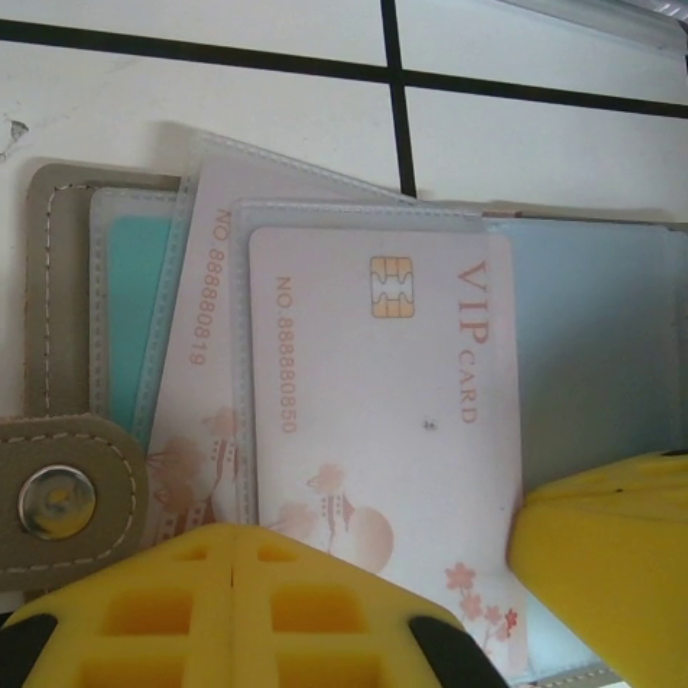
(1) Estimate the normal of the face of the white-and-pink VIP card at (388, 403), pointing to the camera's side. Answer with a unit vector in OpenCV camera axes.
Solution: x=0.48, y=-0.12, z=-0.87
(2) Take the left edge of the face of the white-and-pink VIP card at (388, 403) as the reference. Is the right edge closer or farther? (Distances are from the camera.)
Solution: farther
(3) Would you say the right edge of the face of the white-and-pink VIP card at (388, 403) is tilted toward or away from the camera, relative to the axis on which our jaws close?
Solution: away from the camera
